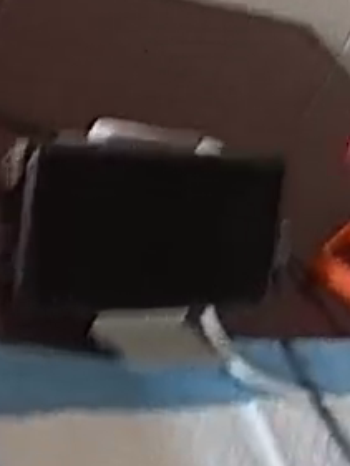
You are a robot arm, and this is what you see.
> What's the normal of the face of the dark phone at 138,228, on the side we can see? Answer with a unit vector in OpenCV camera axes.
[0.65, 0.28, -0.71]
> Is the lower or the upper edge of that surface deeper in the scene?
Lower.
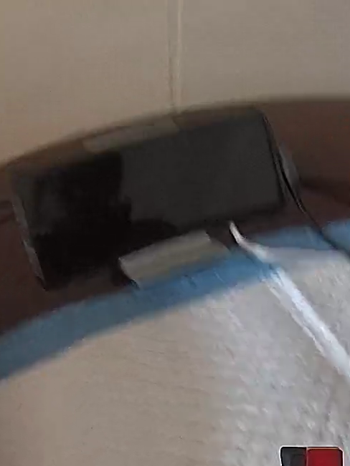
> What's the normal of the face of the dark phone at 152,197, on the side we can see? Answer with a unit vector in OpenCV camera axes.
[0.25, -0.01, -0.97]
